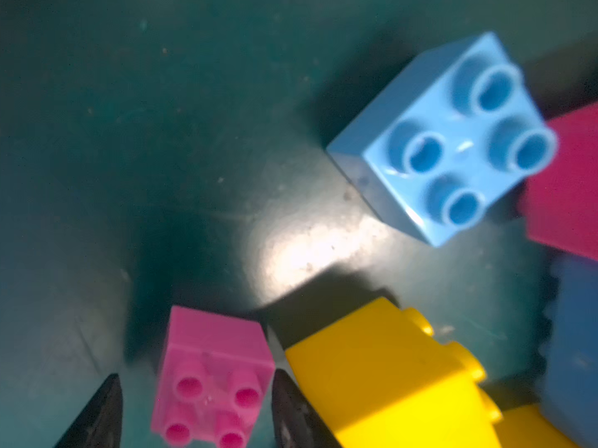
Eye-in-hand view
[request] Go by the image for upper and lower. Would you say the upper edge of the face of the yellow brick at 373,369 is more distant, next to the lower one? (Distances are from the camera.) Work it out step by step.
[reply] Normal (right, down, forward): (-0.44, -0.77, -0.47)
Result: yes
